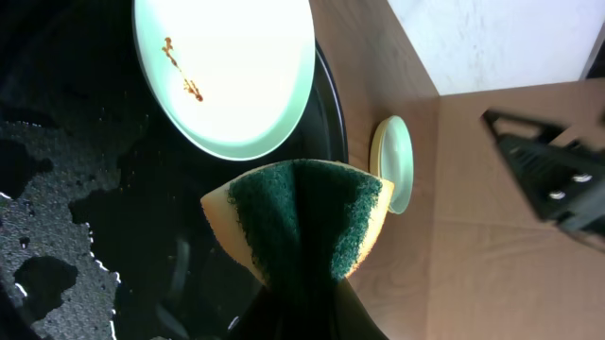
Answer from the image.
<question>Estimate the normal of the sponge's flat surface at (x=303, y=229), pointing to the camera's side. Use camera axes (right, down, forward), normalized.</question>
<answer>[0.04, -0.33, -0.94]</answer>
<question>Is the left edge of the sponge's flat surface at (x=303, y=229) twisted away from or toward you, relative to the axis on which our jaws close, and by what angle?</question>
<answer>toward me by 2 degrees</answer>
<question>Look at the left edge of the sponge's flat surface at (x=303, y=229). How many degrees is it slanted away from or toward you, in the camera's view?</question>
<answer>toward me by 2 degrees</answer>
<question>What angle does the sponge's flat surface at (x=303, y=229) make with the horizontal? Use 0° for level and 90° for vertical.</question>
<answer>55 degrees</answer>
